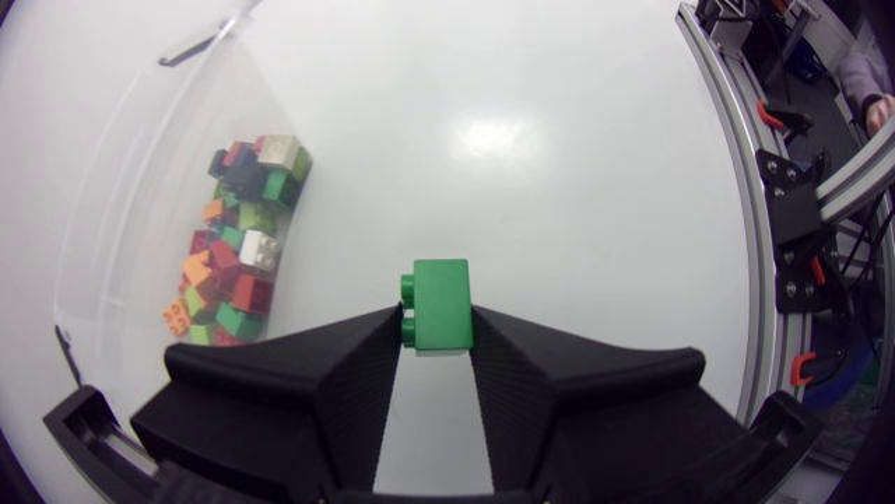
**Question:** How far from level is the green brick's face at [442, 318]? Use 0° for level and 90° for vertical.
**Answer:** 18°

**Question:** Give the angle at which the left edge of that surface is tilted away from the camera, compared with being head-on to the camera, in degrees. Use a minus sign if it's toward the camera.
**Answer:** -4

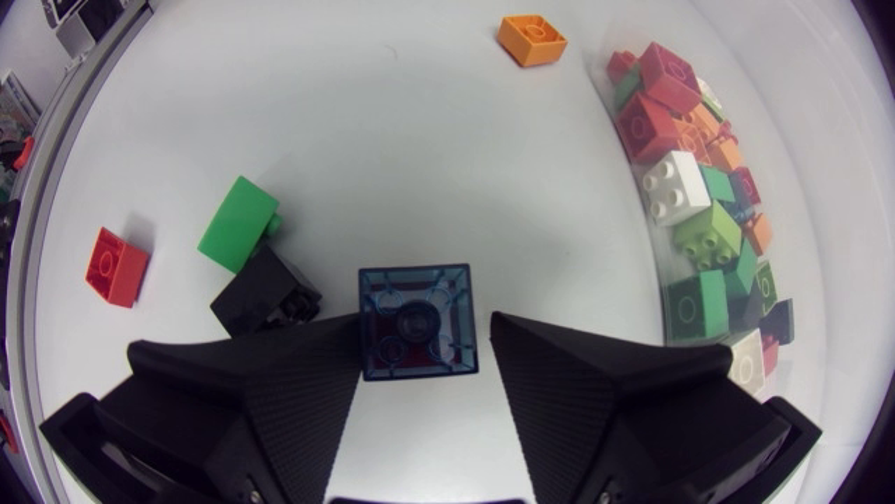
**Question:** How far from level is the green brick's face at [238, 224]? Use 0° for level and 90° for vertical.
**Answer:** 31°

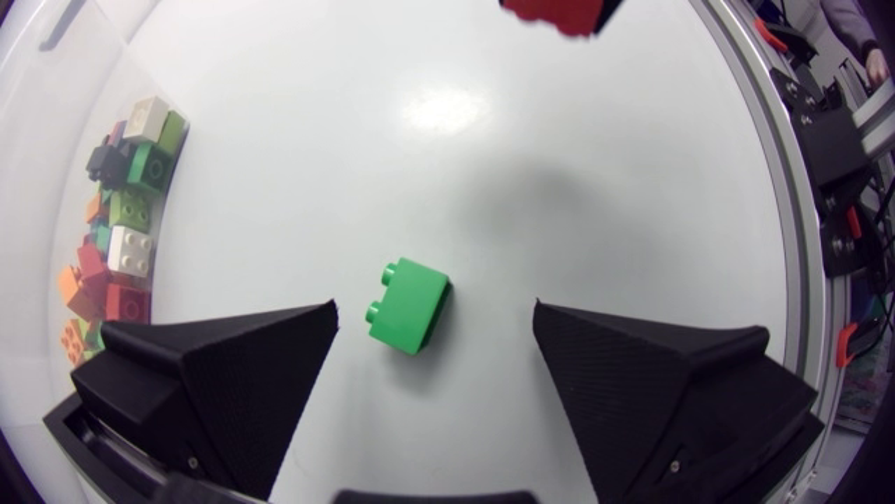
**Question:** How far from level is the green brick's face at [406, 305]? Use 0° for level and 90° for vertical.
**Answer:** 1°

